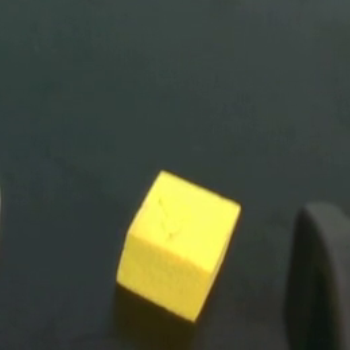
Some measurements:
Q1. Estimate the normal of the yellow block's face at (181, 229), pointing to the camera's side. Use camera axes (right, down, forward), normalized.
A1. x=0.17, y=-0.63, z=-0.76

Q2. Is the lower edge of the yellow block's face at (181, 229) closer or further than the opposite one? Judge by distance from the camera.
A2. closer

